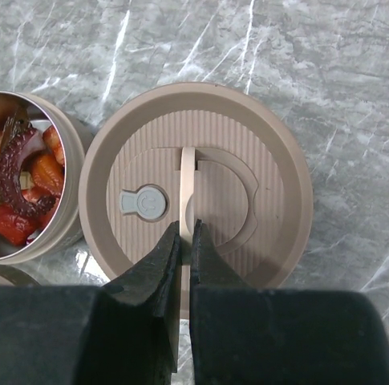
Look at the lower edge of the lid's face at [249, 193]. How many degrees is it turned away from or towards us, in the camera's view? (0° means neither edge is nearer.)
5 degrees away.
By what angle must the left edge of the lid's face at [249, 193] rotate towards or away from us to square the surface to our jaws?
Turn it 8 degrees towards us.
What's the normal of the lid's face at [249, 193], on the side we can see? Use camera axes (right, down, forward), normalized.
[-0.17, 0.09, -0.98]
